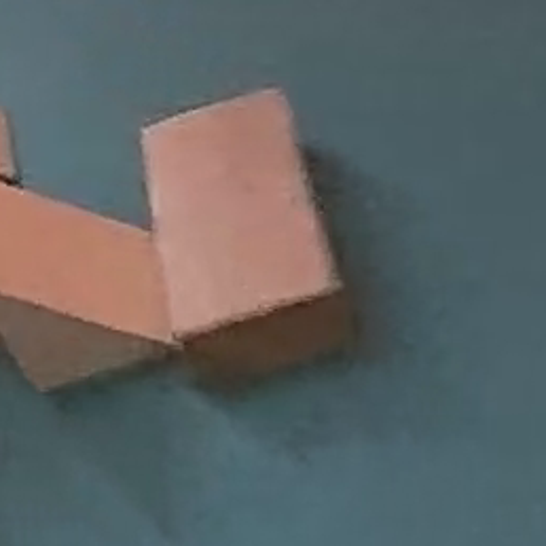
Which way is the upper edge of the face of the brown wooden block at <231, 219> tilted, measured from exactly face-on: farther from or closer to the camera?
farther from the camera
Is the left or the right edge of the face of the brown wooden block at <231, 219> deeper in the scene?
the left edge
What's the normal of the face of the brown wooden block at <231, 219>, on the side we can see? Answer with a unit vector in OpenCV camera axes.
(-0.27, -0.70, -0.66)
